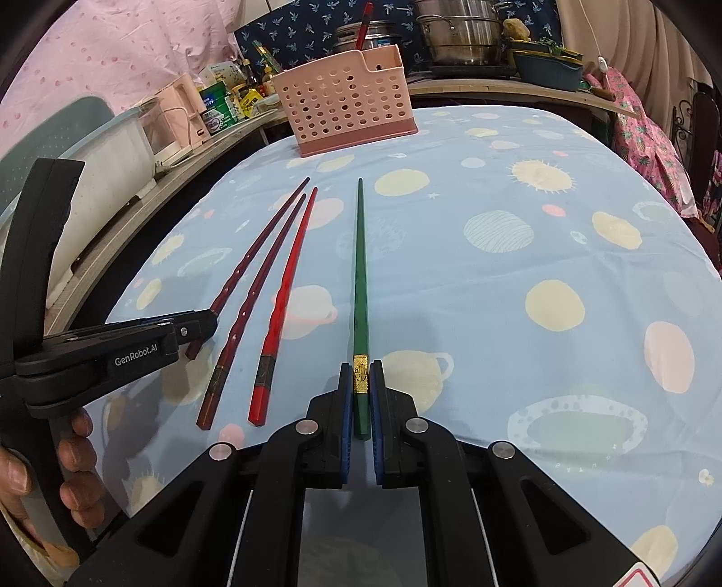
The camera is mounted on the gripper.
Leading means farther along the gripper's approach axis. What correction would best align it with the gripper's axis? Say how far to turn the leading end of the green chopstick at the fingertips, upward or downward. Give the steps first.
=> Ends: upper x=359, y=179; lower x=361, y=440
Axis, lower to upper (right, down, forward): (-0.01, -0.69, 0.72)
Fingers: (0.00, -0.22, 0.98)
Result: turn it down by 31 deg
